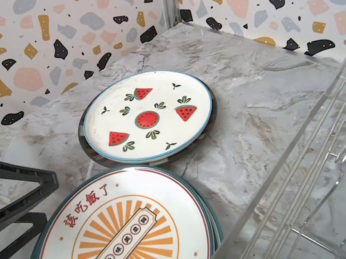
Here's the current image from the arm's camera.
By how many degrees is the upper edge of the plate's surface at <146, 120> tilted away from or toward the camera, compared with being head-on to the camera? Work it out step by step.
Normal (right, down, forward): (-0.14, -0.72, -0.68)
Result: away from the camera by 49 degrees
